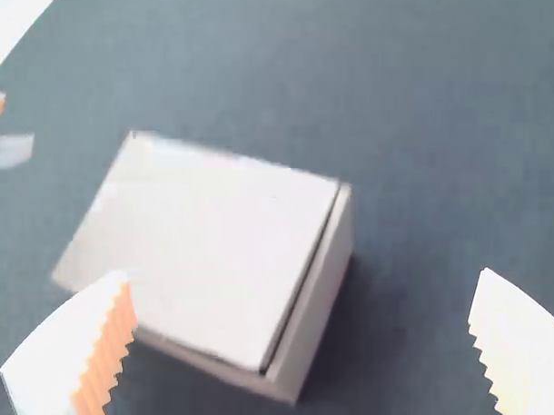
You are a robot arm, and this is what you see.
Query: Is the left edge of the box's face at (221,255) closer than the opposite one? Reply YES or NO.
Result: NO
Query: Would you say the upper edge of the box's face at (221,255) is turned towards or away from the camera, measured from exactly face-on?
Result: Away.
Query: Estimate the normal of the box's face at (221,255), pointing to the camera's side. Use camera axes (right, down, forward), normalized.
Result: x=-0.19, y=-0.50, z=-0.85
